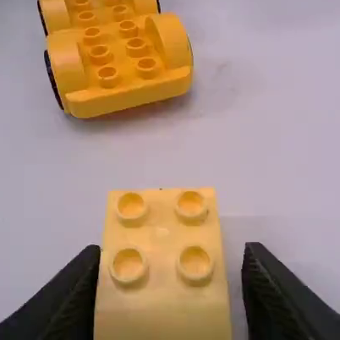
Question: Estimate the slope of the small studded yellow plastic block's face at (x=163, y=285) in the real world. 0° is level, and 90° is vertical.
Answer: 3°

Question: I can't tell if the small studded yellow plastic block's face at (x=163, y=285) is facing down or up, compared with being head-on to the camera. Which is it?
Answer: Up

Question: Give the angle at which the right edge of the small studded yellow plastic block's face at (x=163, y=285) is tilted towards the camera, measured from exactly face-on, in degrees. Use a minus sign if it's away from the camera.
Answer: 1

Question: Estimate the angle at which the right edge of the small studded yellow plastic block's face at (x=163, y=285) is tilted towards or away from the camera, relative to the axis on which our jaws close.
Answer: 1° away from the camera

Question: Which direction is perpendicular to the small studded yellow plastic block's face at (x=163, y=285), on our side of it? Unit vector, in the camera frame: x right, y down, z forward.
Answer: [-0.01, -0.55, -0.83]

